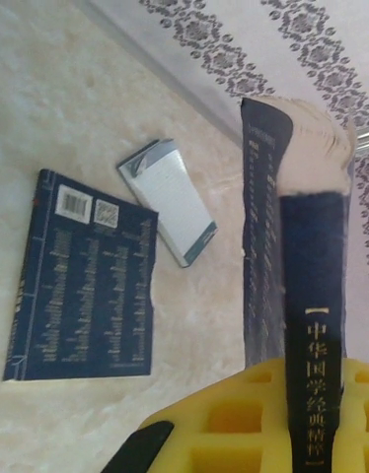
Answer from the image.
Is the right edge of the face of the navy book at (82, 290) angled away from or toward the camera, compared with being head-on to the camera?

Away

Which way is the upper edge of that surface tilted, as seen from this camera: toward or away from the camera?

Away

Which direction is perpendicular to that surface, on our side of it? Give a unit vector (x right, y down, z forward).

x=0.71, y=-0.22, z=-0.66

